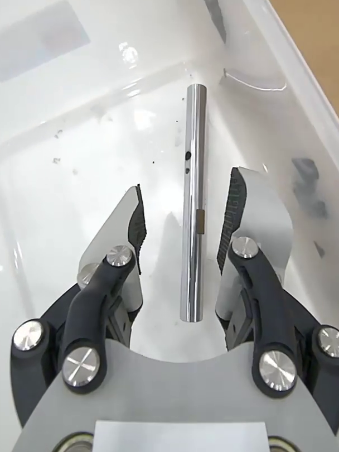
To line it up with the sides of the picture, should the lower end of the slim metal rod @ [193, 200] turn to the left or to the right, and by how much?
Turn it right by 1°
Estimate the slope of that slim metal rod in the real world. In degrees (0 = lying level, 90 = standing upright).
0°
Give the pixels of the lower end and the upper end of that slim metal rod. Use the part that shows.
[190, 322] and [195, 83]
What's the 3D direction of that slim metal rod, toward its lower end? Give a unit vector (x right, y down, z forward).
(-0.03, 1.00, -0.04)
